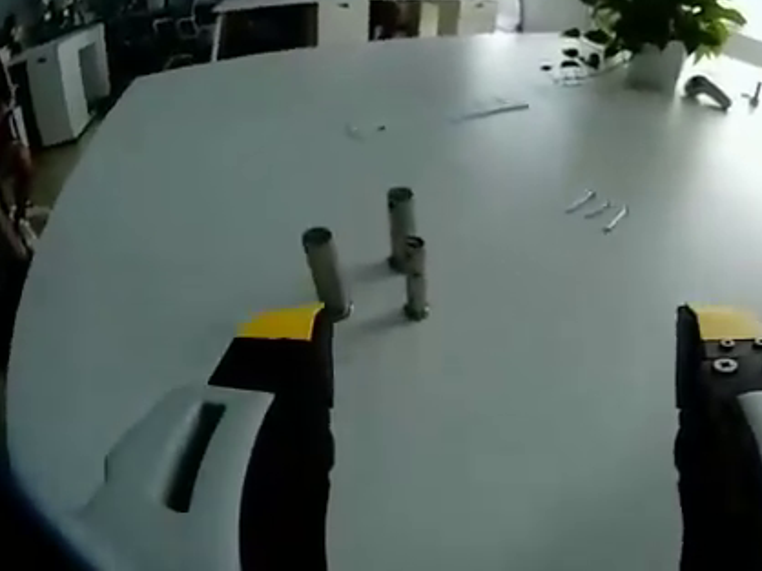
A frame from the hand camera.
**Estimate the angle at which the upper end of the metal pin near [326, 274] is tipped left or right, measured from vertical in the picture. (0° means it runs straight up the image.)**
16 degrees left.

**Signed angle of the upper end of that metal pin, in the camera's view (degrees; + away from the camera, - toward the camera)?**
-40

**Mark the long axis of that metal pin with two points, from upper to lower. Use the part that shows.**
[313, 228] and [341, 320]

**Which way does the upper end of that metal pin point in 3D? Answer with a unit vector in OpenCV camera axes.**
x=-0.13, y=-0.72, z=-0.68

